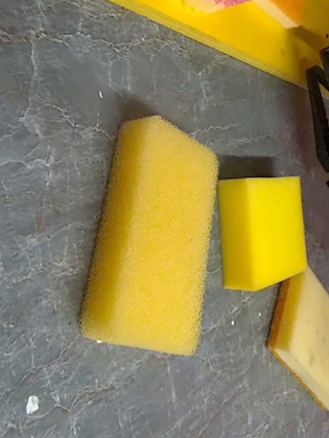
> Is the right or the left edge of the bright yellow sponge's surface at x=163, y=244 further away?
right
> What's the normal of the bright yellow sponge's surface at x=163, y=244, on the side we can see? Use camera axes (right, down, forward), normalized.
x=0.75, y=-0.01, z=-0.66
